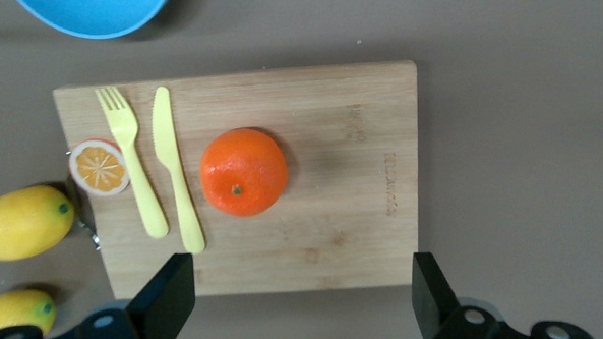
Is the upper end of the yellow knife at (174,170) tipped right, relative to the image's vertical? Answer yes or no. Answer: no
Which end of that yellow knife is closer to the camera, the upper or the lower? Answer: the upper end
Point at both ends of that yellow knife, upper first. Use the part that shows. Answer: (153,88) and (196,253)
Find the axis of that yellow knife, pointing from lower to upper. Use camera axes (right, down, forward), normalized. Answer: [-0.15, -0.91, -0.39]
